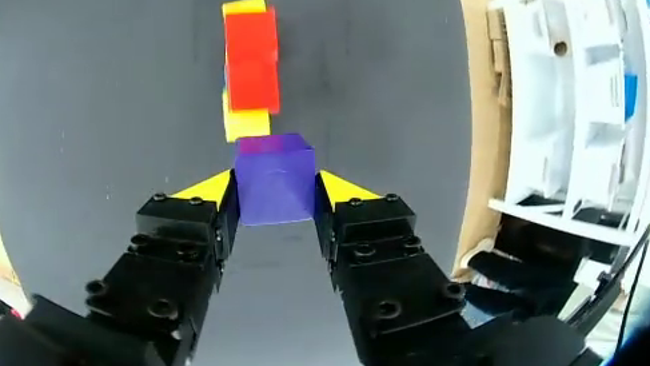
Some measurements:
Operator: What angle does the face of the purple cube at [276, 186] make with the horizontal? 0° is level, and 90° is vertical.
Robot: 4 deg.
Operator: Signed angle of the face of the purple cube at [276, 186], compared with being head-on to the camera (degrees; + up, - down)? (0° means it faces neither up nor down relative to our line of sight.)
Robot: -16
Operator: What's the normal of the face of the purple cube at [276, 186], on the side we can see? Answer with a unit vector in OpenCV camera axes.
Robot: x=0.24, y=0.27, z=-0.93
